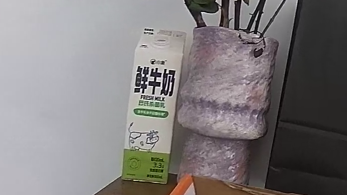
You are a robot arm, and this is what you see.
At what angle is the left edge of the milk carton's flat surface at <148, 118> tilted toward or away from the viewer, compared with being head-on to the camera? 6° away
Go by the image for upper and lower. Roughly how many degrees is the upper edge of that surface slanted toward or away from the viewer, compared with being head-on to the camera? 8° toward
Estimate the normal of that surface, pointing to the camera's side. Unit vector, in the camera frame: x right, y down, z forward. x=-0.03, y=0.08, z=-1.00
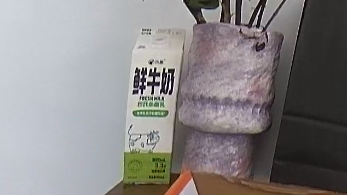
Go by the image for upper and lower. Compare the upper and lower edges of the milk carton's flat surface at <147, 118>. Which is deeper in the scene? Lower
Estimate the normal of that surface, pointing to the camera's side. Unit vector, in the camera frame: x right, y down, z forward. x=-0.05, y=0.09, z=-0.99
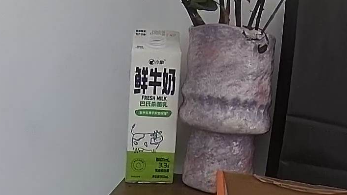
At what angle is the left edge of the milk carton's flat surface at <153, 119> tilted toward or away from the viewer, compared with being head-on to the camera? 3° toward
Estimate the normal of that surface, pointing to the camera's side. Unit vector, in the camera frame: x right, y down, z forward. x=0.11, y=0.06, z=-0.99
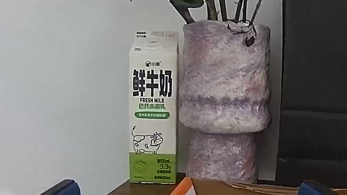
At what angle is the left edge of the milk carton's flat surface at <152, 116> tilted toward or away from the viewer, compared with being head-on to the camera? 8° away
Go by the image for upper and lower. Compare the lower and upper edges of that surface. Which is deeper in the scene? Lower
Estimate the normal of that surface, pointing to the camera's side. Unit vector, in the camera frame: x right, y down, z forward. x=-0.08, y=0.08, z=-0.99
